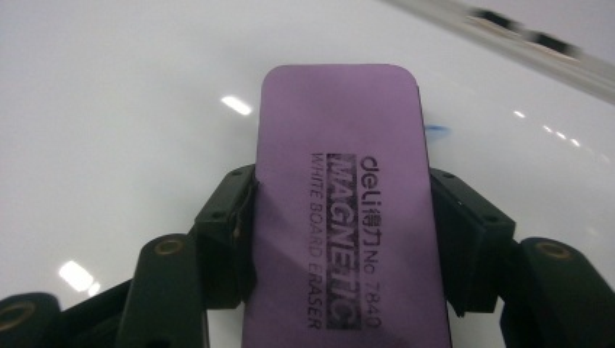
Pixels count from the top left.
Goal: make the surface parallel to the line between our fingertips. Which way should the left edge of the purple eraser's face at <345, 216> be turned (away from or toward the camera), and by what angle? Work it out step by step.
Normal (right, down, forward): (-0.04, -0.29, -0.96)
Line between the fingertips: (1.00, 0.01, 0.01)
Result: turn it toward the camera by 3°
